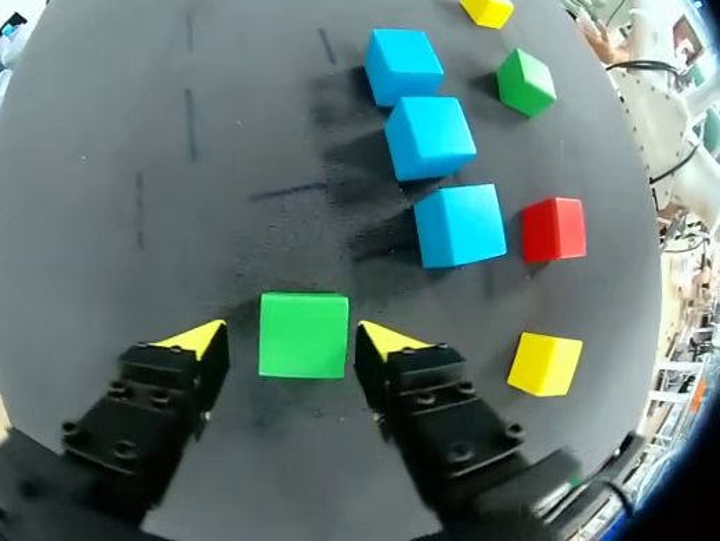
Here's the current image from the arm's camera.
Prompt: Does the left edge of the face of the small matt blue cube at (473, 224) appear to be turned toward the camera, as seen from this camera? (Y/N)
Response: Y

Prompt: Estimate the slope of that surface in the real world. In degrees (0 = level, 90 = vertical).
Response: 1 deg

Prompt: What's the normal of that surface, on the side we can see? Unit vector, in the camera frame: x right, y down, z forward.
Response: x=0.21, y=-0.03, z=-0.98

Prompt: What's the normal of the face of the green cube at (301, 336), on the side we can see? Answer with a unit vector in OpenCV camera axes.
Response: x=0.22, y=-0.01, z=-0.98

